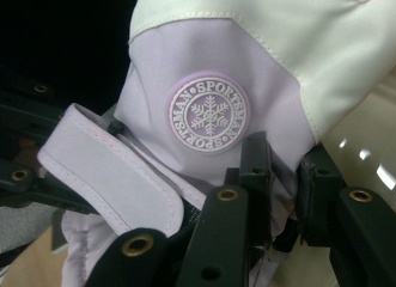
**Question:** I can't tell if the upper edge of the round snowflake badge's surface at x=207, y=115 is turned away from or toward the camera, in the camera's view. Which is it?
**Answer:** toward

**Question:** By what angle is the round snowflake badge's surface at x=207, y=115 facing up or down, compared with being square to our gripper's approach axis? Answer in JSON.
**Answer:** {"direction": "down", "degrees": 1}

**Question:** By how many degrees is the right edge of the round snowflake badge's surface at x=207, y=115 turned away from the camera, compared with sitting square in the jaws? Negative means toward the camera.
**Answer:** 3

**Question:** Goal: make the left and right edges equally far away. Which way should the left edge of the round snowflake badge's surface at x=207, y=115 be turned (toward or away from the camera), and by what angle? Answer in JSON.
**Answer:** {"turn": "toward", "degrees": 6}

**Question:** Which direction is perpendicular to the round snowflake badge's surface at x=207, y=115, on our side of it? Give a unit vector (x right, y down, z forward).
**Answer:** x=-0.14, y=0.33, z=-0.94

